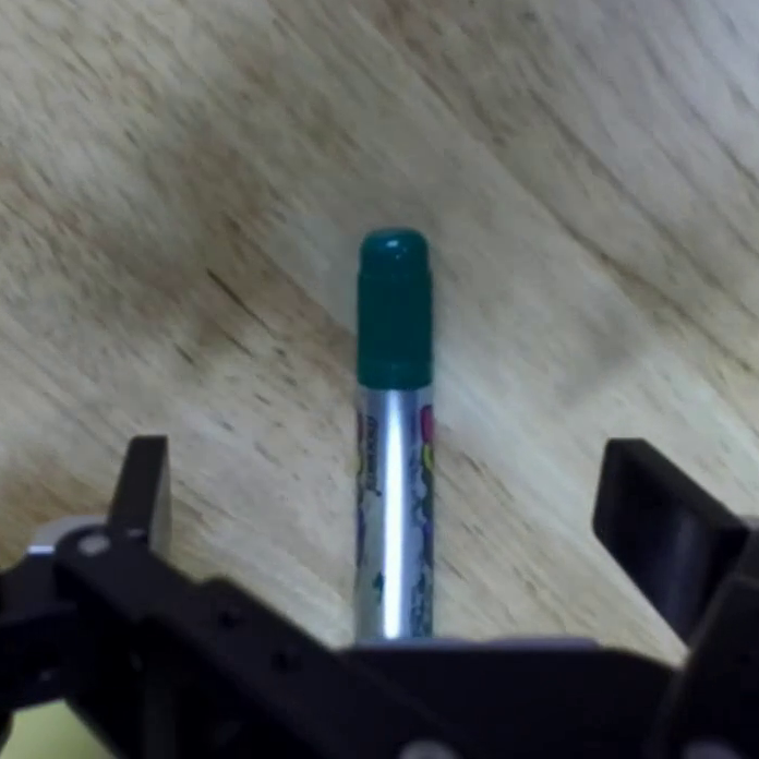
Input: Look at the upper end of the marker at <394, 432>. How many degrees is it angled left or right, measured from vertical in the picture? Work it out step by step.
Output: Ends: upper <392, 229>; lower <395, 643>
Result: 0 degrees.
